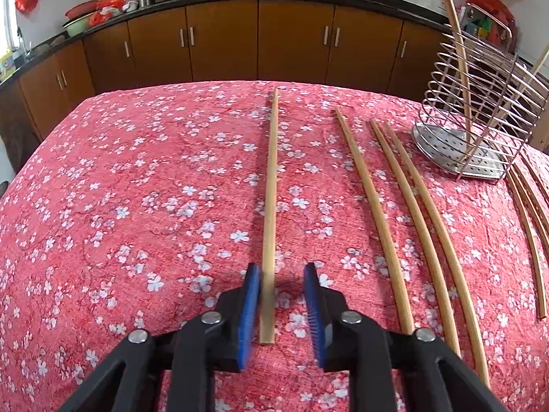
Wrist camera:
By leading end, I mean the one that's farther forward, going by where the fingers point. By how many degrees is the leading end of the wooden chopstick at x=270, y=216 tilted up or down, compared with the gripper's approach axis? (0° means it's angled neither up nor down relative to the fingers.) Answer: up by 36 degrees
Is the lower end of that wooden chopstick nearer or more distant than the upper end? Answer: nearer
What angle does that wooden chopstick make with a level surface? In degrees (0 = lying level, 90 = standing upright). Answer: 0 degrees
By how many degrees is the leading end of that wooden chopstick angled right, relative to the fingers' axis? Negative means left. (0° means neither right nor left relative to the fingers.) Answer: 0
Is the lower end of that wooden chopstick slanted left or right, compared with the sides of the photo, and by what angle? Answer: left by 2 degrees
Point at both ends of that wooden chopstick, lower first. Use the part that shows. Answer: x=266, y=344 and x=276, y=88
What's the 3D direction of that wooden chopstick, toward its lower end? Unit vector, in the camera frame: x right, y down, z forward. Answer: [-0.02, 0.77, -0.63]
